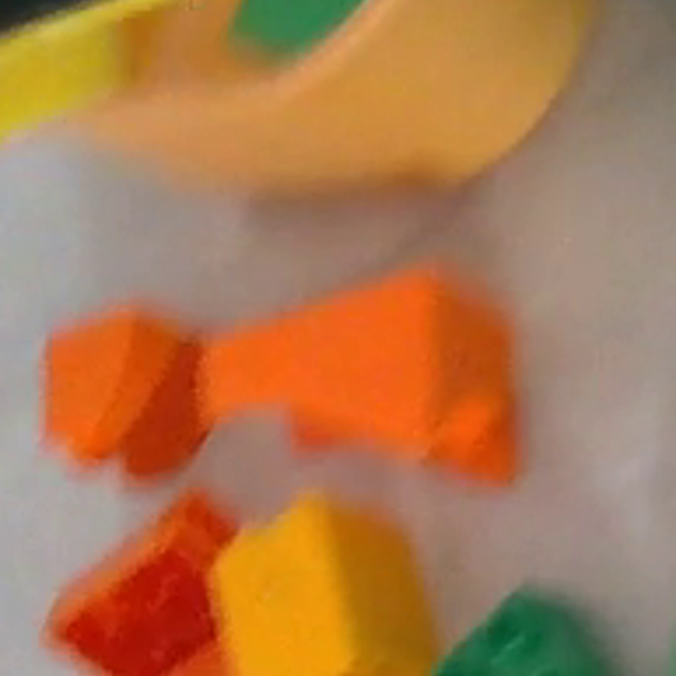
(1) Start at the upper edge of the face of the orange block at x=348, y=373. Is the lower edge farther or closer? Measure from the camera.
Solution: closer
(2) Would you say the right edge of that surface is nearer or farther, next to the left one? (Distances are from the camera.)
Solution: nearer
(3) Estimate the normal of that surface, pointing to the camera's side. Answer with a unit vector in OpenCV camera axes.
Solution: [-0.65, -0.30, -0.70]
